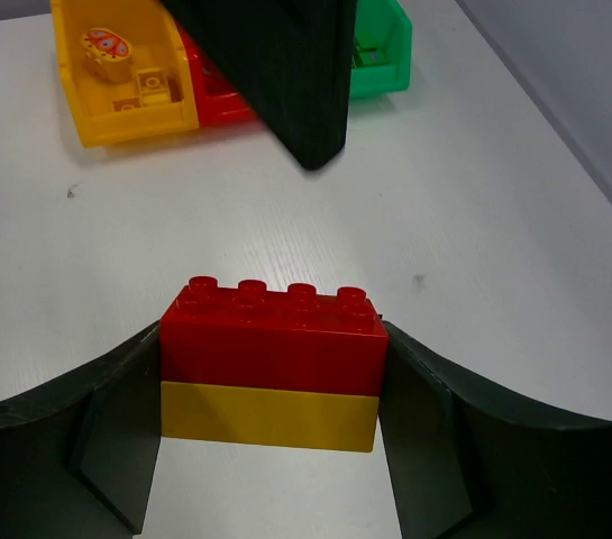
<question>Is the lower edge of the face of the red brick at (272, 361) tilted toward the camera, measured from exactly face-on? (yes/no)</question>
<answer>no</answer>
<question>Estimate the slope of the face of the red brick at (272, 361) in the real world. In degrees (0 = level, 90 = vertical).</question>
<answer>35°</answer>
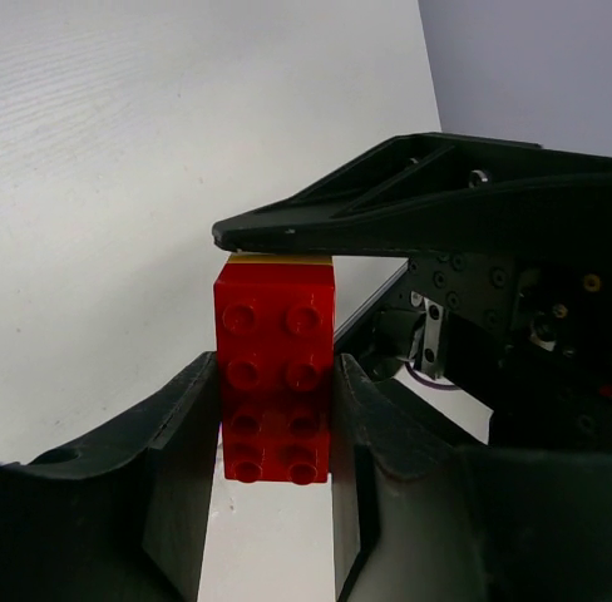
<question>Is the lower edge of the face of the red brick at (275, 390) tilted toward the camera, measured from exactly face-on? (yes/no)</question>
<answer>no</answer>
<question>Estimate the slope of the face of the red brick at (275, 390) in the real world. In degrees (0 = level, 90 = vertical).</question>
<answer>46°</answer>
